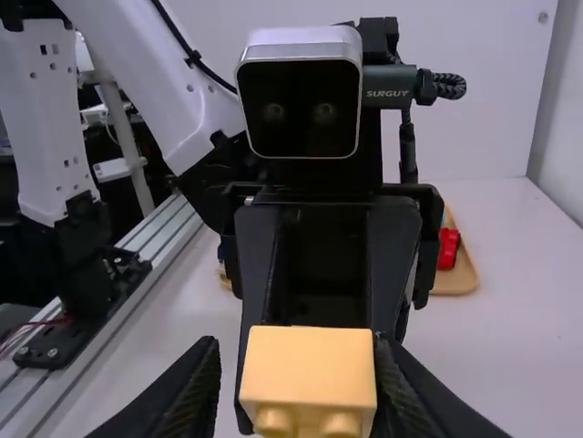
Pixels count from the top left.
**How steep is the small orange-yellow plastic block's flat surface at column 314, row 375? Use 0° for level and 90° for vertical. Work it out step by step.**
Normal (right, down, forward): x=-0.08, y=-0.63, z=-0.77
Up: x=-0.12, y=-0.88, z=-0.46
Result: 23°.

